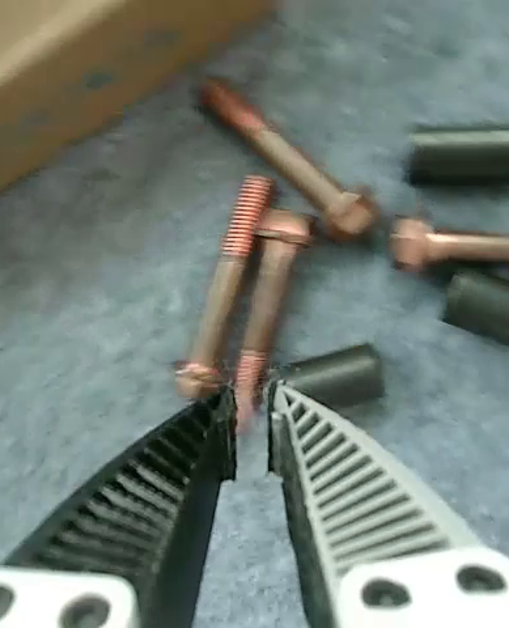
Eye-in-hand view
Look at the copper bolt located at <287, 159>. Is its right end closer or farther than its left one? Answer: closer
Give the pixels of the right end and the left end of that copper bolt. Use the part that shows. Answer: <366, 231> and <204, 82>
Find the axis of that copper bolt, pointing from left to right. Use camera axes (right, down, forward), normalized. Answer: [0.67, 0.69, -0.28]
